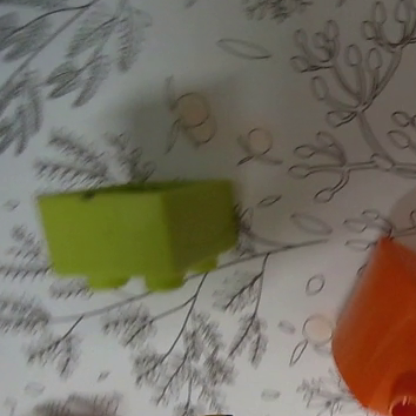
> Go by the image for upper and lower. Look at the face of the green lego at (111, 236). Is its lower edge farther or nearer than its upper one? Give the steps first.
Normal (right, down, forward): (-0.50, 0.18, -0.85)
Result: farther
